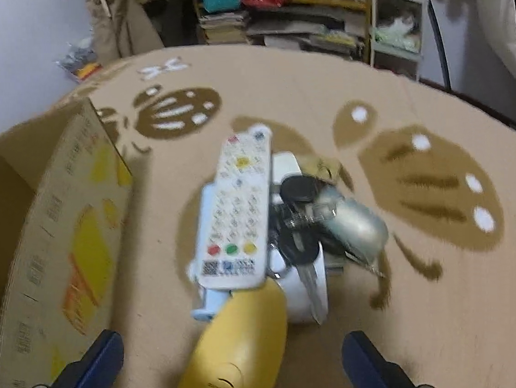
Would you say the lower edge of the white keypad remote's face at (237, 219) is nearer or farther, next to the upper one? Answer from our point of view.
nearer

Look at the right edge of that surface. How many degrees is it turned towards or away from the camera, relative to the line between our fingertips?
towards the camera by 16 degrees

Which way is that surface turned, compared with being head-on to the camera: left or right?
left

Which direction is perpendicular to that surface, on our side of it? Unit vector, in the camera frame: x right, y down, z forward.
(-0.20, -0.66, -0.73)

